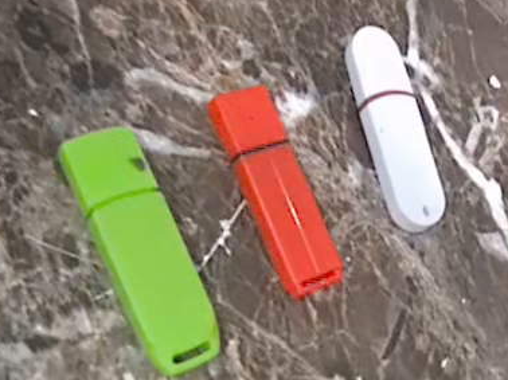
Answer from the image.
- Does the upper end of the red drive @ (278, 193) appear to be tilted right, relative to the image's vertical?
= no
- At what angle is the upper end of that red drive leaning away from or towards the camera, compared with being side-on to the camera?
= away by 14°
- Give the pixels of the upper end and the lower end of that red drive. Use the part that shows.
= (236, 88) and (317, 293)
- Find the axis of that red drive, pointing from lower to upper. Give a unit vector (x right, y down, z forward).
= (-0.36, -0.90, 0.25)
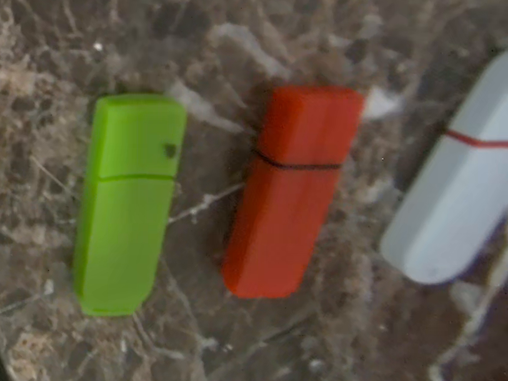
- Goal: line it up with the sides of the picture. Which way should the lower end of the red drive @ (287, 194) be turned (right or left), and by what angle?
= turn it right by 17°
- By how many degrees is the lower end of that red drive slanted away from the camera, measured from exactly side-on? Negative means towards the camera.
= 26
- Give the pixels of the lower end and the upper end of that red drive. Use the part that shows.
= (252, 304) and (322, 83)
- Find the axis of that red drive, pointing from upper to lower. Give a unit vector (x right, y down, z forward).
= (-0.26, 0.86, 0.43)
